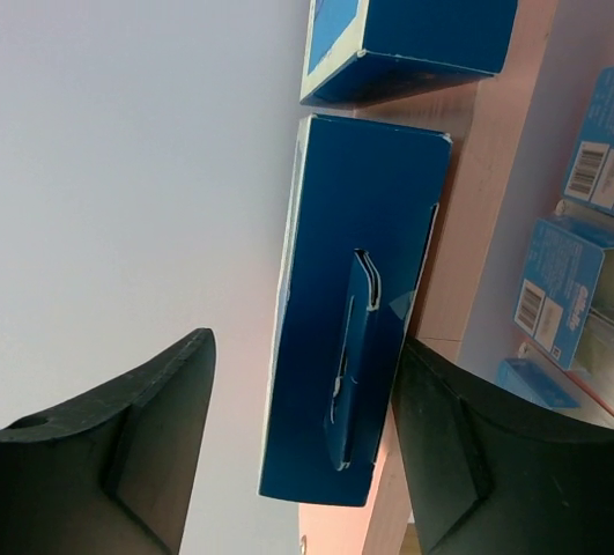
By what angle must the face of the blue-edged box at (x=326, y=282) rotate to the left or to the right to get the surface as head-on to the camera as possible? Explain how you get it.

Normal (right, down, forward): (0.01, 0.32, -0.95)
Result: turn it left by 3 degrees

